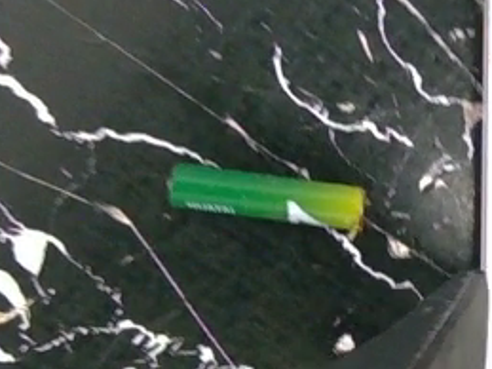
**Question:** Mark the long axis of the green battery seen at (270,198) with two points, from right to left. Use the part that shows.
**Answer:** (365,210) and (166,184)

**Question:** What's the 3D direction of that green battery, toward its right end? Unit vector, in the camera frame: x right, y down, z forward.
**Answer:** (0.95, 0.13, -0.29)

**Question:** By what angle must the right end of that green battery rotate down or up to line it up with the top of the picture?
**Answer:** Turn it 7° up.

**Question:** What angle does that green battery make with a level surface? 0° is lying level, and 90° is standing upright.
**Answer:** 6°.

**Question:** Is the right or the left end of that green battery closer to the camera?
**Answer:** The right end.

